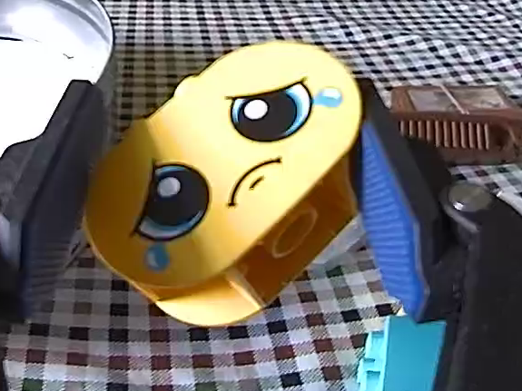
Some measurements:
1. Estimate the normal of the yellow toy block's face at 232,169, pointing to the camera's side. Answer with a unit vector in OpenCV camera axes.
x=-0.18, y=-0.43, z=-0.88
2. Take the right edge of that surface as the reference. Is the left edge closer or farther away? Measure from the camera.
farther away
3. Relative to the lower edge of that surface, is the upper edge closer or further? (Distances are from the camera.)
further
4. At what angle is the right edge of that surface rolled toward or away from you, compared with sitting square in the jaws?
15 degrees toward me
